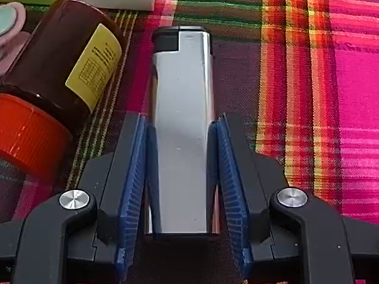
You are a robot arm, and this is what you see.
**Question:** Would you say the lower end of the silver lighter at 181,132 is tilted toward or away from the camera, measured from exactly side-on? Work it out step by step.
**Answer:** Ends: lower 179,237; upper 182,26
Axis, upper to lower (right, down, forward): x=0.00, y=0.94, z=-0.35
Result: toward

